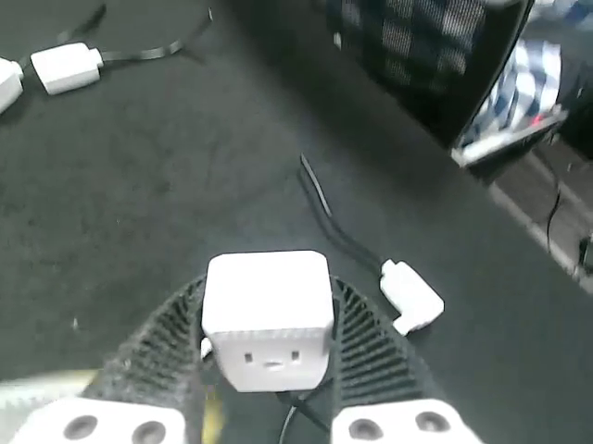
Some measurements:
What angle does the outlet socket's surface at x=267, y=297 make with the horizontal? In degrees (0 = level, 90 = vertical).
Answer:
12 deg
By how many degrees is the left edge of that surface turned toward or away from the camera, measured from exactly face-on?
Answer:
0 deg
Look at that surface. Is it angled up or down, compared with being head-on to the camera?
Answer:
up
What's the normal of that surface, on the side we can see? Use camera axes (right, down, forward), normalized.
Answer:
[0.05, -0.56, -0.83]
